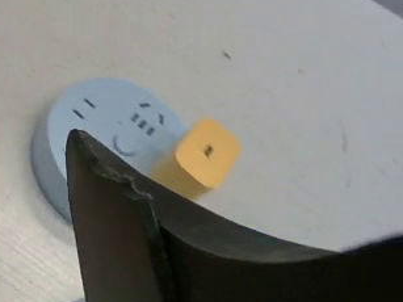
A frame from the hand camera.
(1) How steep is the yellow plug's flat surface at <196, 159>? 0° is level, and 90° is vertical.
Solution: 1°.
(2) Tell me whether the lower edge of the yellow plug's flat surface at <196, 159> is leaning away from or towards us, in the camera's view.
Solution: Towards.
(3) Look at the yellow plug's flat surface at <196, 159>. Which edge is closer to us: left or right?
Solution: Left.
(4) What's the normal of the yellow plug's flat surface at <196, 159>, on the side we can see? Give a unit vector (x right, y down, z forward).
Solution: [0.54, -0.47, -0.70]
